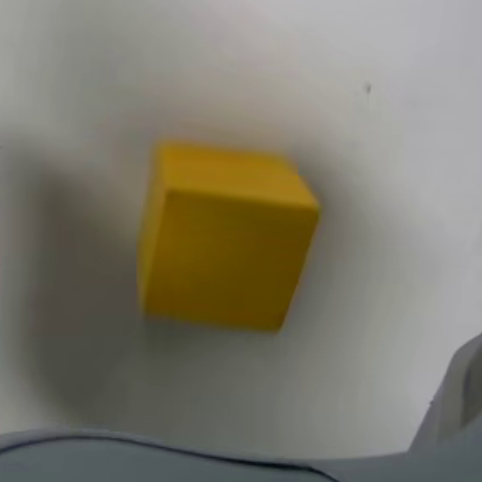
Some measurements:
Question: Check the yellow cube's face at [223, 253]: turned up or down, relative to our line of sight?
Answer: Down

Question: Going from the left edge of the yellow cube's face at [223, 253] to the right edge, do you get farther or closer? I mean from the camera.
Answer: Farther

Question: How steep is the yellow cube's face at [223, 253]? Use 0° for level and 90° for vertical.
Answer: 1 degree

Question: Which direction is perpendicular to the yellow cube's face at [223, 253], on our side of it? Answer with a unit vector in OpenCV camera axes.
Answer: x=0.16, y=0.43, z=-0.89

